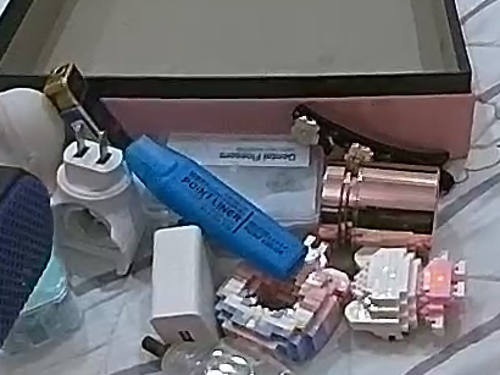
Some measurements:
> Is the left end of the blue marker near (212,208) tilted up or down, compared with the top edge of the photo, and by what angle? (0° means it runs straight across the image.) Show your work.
Ends: left (126,143); right (300,269)
Result: up by 36 degrees
